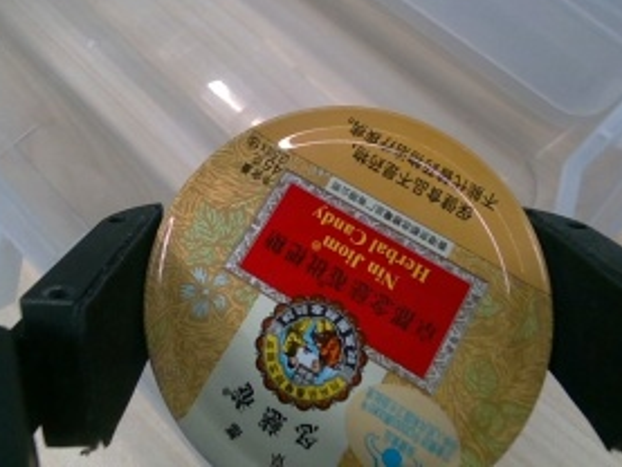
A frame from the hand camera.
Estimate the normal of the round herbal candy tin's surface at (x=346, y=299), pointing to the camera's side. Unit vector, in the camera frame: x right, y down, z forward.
x=0.01, y=-0.11, z=-0.99
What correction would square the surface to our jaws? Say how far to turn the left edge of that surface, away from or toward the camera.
Turn it toward the camera by 2°.
